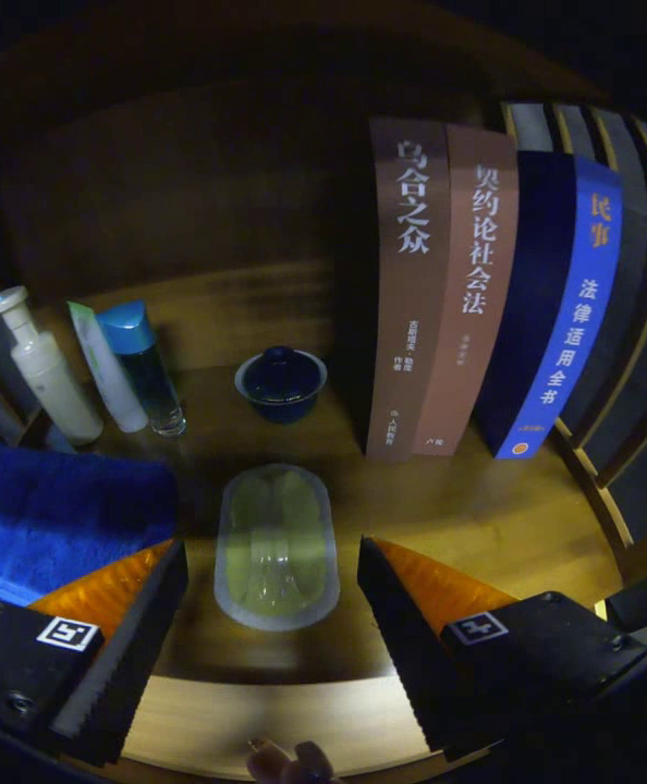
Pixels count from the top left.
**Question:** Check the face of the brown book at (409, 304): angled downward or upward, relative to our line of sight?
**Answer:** Down.

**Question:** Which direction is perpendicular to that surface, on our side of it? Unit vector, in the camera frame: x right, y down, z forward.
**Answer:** [0.00, 0.64, -0.77]

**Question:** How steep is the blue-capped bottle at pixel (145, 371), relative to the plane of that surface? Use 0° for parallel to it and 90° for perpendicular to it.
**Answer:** 3 degrees.

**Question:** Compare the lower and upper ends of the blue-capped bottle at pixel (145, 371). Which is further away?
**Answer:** Lower.

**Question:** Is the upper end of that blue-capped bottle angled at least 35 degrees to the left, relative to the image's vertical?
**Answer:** No.

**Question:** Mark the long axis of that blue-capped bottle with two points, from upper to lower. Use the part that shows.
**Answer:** (118, 305) and (176, 436)

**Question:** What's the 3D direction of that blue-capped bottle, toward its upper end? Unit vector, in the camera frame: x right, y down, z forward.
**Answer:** [0.01, -0.74, -0.68]

